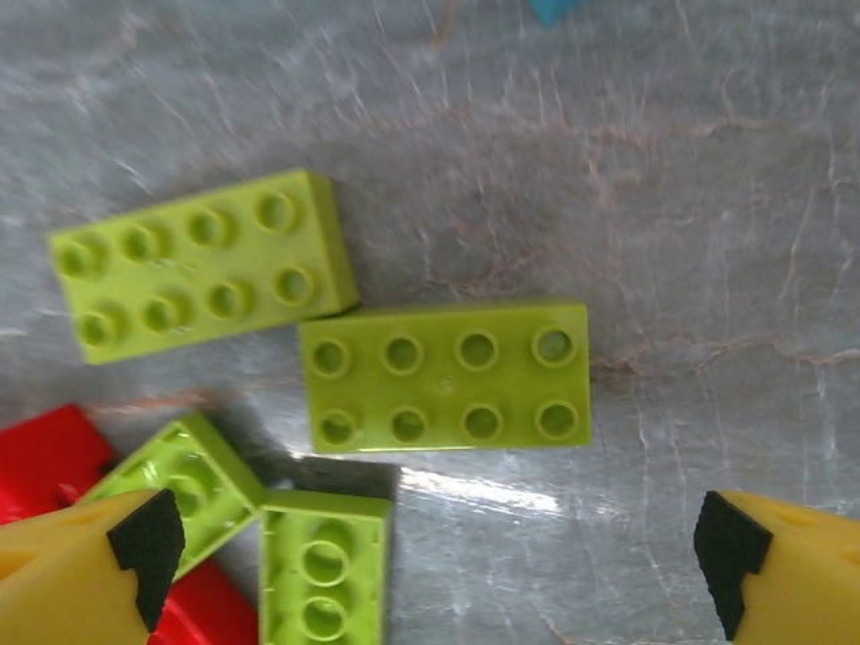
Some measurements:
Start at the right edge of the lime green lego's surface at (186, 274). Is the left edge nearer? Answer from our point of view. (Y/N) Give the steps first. Normal (right, down, forward): x=-0.11, y=0.17, z=-0.98
Result: N
